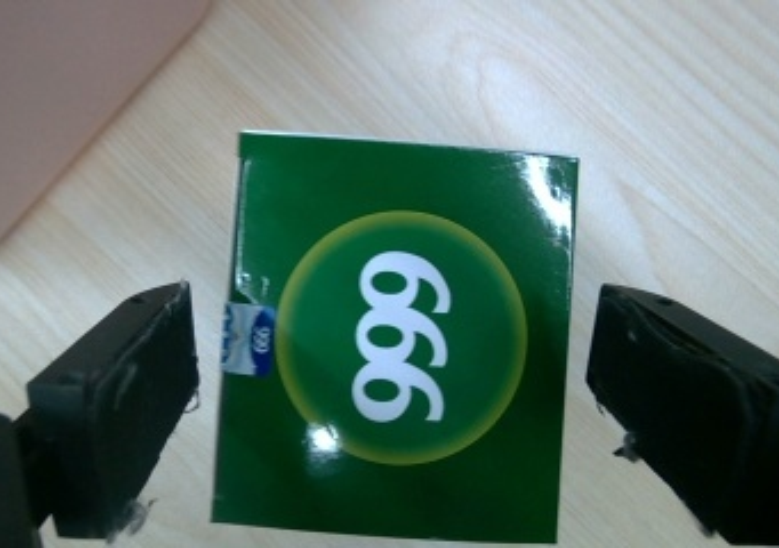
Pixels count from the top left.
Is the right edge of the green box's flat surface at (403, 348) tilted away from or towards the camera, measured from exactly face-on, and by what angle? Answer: 6 degrees away
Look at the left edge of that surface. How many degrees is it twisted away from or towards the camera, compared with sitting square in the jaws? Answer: 1 degree away
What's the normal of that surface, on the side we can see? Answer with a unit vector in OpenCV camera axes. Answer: [0.08, -0.04, -1.00]
